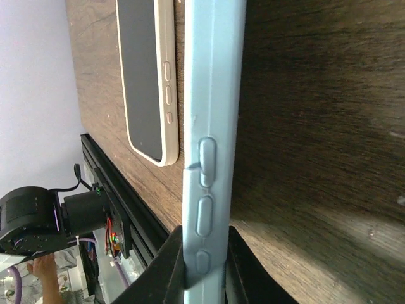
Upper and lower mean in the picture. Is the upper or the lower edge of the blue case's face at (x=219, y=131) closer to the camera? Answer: upper
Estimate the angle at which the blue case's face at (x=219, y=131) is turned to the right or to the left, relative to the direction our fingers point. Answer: 2° right
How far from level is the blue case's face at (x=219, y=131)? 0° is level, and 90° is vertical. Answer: 58°
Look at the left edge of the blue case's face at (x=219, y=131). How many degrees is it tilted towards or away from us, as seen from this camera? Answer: 5° towards
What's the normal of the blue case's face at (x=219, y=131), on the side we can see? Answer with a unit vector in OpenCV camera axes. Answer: [0.02, 0.27, -0.96]
